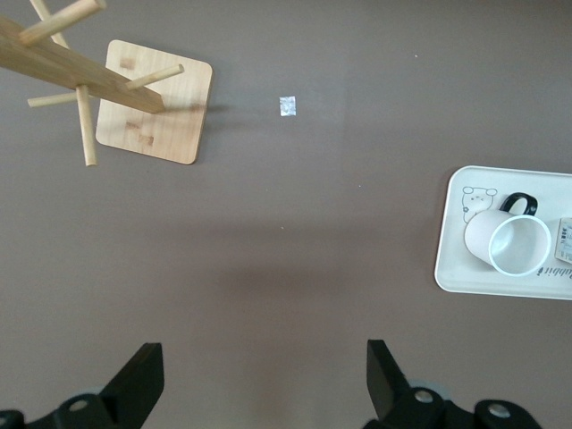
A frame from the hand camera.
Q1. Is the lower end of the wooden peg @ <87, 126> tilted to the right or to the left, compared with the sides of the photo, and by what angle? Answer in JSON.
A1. {"direction": "right", "degrees": 8}

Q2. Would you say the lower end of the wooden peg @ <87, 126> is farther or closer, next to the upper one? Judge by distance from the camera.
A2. Closer.

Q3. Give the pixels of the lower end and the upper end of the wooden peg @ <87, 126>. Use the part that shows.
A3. <92, 165> and <81, 85>

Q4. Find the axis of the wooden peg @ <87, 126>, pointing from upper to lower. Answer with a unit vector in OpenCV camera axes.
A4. [0.18, 0.98, -0.09]

